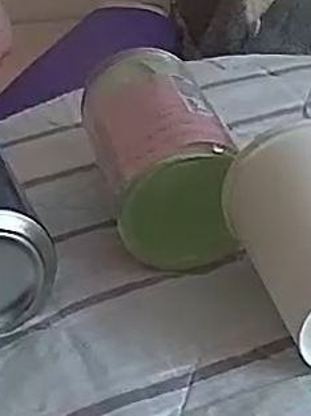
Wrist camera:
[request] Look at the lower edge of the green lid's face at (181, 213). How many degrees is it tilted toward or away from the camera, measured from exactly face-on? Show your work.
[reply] Normal (right, down, forward): (0.13, 0.48, -0.87)
Result: Away from the camera by 29 deg
